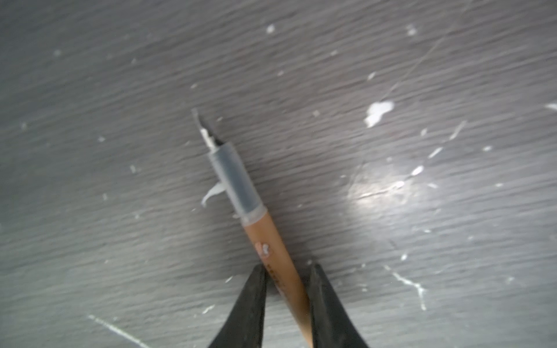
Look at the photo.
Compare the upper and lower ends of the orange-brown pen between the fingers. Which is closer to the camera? upper
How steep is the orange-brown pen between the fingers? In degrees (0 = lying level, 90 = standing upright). 5 deg
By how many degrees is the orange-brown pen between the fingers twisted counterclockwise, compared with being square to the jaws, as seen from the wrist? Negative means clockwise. 29
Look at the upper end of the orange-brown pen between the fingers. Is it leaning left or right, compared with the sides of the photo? left
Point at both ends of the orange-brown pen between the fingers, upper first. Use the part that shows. [195, 108] and [318, 339]
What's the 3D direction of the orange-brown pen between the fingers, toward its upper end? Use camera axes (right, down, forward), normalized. (-0.47, -0.87, -0.13)
